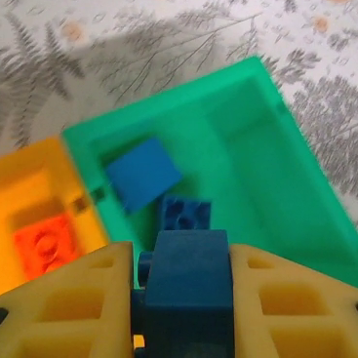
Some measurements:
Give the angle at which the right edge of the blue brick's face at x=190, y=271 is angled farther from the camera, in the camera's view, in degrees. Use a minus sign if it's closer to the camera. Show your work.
Normal (right, down, forward): [-0.08, -0.85, -0.52]
Result: -5
